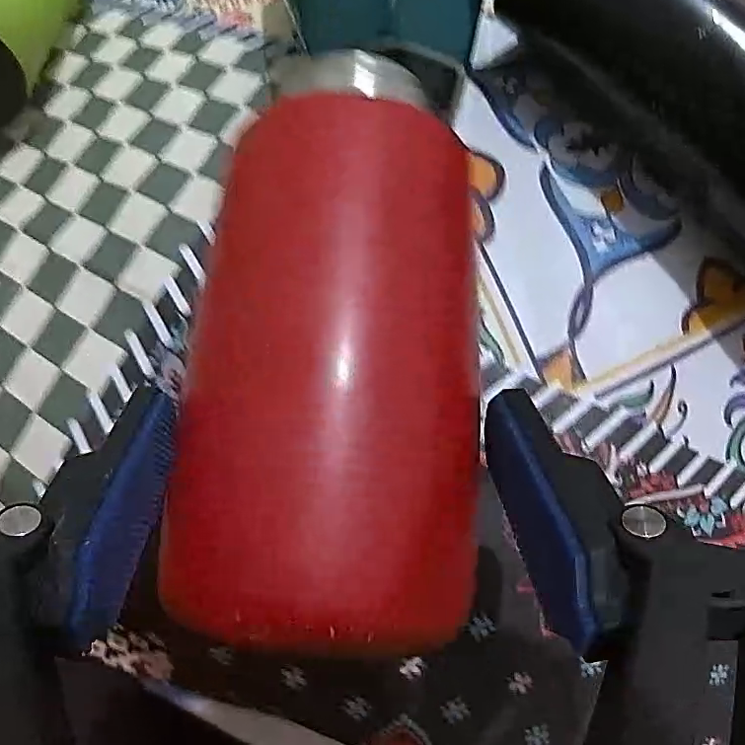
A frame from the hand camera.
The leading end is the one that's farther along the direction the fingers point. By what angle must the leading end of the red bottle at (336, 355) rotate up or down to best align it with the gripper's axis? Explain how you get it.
Ends: upper (368, 54); lower (301, 653)
Axis, lower to upper (right, down, forward): (0.08, -0.96, 0.28)
Fingers: (-0.07, -0.44, 0.90)
Result: turn it down by 48°
